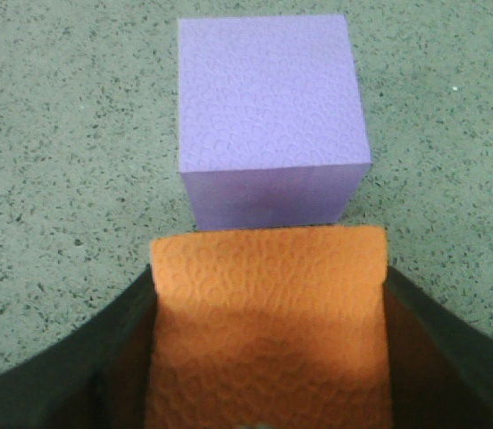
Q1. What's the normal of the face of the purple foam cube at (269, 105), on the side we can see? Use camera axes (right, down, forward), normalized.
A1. (-0.01, -0.35, -0.94)

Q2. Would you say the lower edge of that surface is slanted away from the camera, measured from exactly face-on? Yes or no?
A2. no

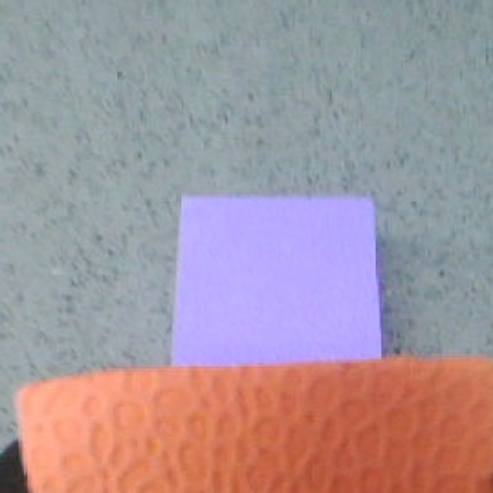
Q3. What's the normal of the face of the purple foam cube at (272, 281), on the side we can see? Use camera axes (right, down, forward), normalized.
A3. (-0.03, -0.52, -0.85)

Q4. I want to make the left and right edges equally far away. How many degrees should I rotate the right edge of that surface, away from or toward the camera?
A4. 0°

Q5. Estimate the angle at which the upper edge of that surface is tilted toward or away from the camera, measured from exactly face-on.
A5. 29° away

